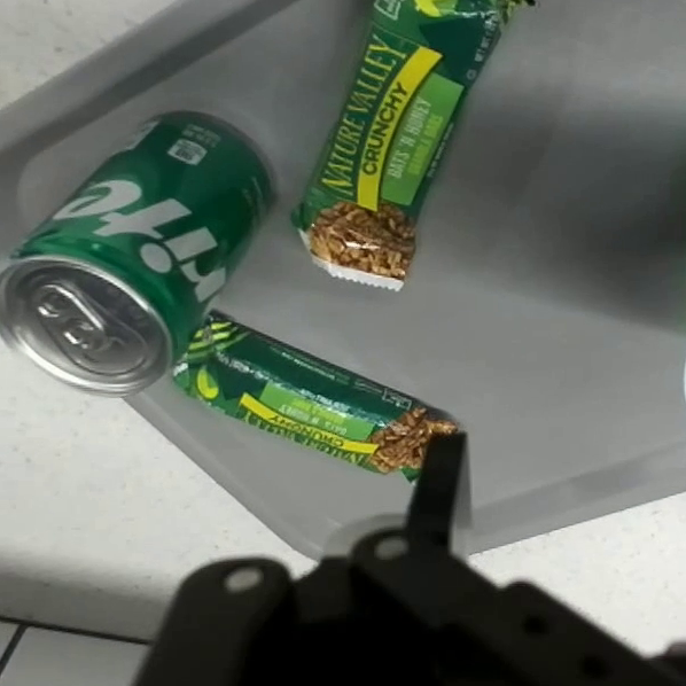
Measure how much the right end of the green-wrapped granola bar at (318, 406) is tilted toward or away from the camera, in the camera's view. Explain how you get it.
Ends: right (446, 454); left (181, 354)
Axis, left to right (right, down, forward): (0.92, 0.38, 0.09)
Result: away by 5°
